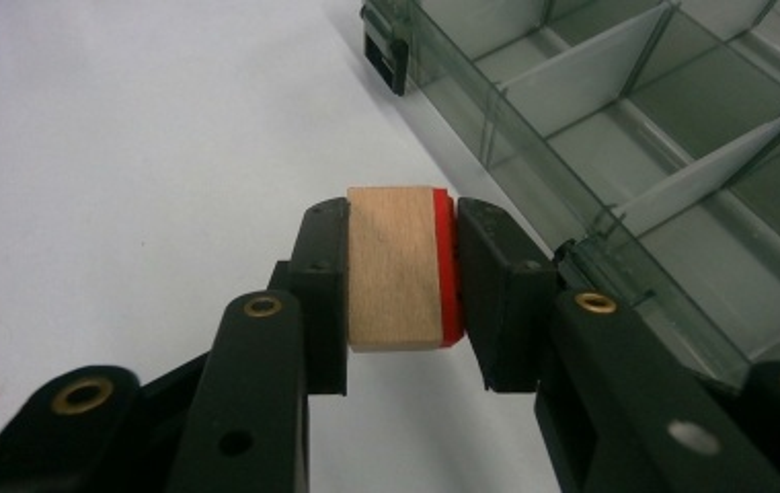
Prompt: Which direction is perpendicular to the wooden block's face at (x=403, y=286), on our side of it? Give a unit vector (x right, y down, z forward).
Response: x=-0.06, y=-0.20, z=-0.98

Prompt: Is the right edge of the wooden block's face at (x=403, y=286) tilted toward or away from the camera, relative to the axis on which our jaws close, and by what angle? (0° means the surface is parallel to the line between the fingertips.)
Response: toward the camera by 6°

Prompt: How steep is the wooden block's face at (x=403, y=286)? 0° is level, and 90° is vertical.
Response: 13°

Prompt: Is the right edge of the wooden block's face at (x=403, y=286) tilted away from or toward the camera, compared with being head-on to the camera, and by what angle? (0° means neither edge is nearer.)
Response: toward the camera by 2°

